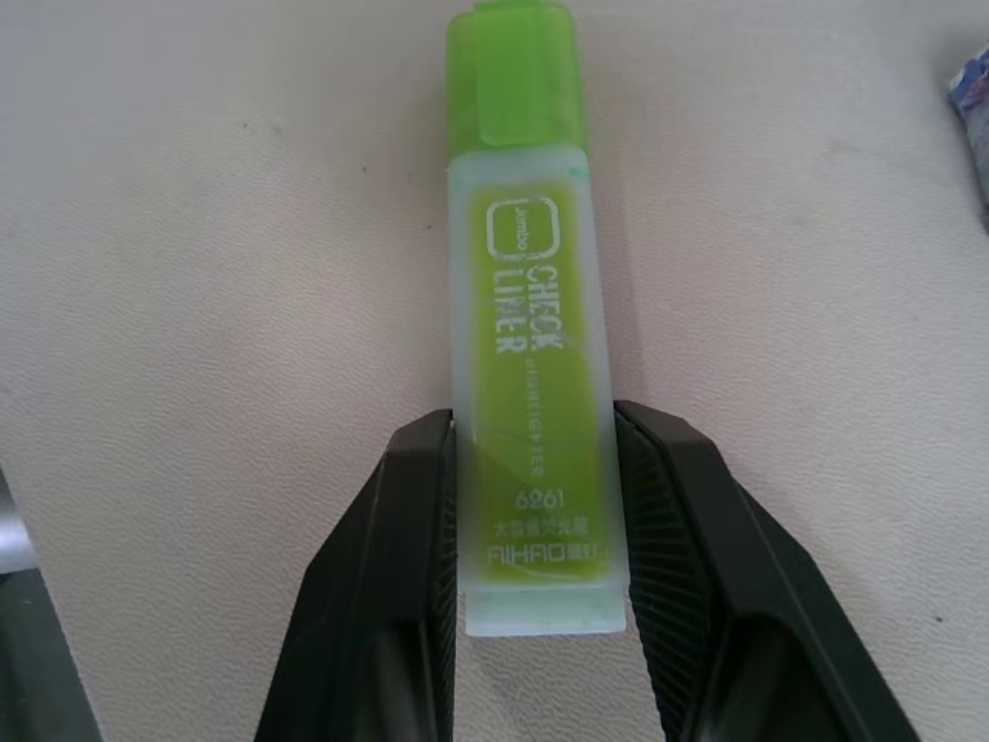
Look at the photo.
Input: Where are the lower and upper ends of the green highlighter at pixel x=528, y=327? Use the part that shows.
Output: x=544, y=634 and x=509, y=0
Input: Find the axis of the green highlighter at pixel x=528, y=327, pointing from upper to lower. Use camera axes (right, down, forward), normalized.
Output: [0.04, 0.97, -0.25]
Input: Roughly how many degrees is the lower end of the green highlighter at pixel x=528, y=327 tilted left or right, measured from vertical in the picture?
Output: 3° right
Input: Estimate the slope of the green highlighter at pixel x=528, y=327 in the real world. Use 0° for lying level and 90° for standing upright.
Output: 1°
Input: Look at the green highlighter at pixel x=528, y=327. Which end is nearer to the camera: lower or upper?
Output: the lower end
